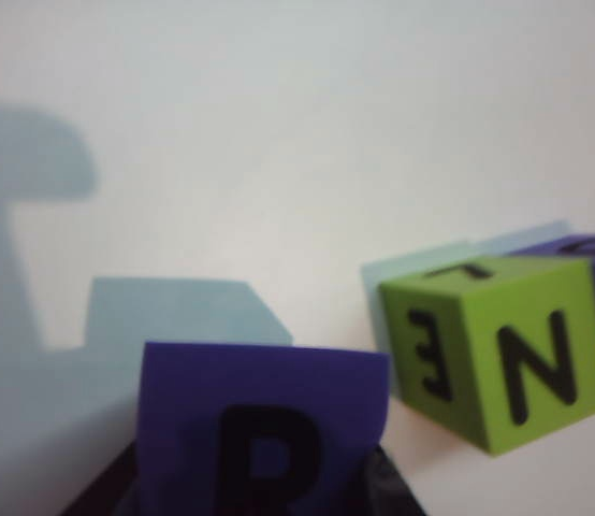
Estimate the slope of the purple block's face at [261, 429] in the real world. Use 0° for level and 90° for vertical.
20 degrees
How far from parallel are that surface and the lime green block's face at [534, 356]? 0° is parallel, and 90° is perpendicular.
19 degrees
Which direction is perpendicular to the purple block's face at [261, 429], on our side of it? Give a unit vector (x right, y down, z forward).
(0.07, -0.24, -0.97)
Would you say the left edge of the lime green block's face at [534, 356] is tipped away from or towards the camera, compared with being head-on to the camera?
towards
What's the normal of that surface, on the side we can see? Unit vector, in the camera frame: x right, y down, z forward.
(0.30, 0.01, -0.95)
